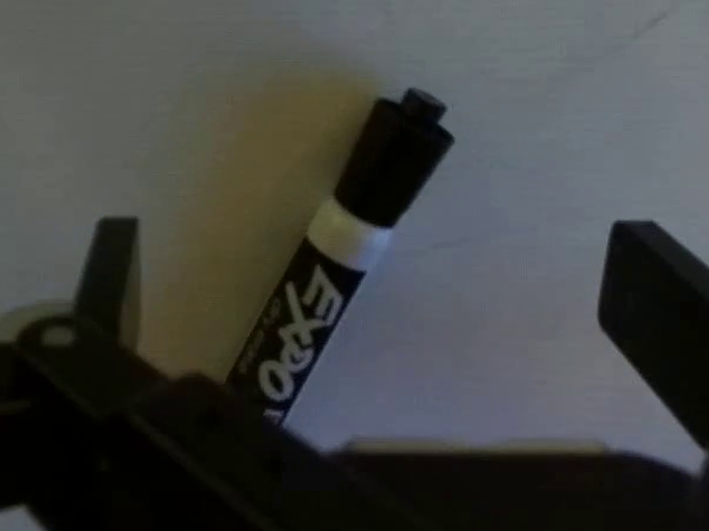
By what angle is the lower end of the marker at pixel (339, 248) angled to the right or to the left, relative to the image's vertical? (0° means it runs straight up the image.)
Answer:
29° left
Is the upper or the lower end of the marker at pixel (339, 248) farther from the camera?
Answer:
Lower
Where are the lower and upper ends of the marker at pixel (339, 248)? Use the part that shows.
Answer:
(250, 406) and (427, 93)
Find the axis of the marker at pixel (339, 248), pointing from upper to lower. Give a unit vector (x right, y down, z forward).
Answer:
x=-0.47, y=0.80, z=0.37
